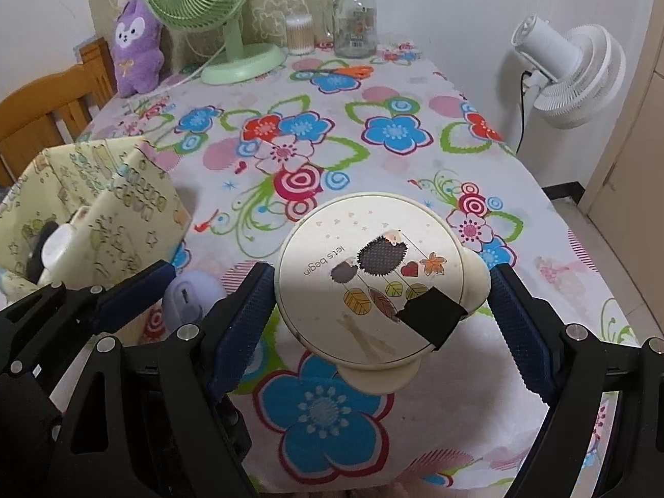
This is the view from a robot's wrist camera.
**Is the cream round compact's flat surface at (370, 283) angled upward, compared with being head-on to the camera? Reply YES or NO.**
YES

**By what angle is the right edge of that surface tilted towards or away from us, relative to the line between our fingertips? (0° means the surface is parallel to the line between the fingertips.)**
Towards us by 1°.

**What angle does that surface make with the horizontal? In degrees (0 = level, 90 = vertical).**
9°.

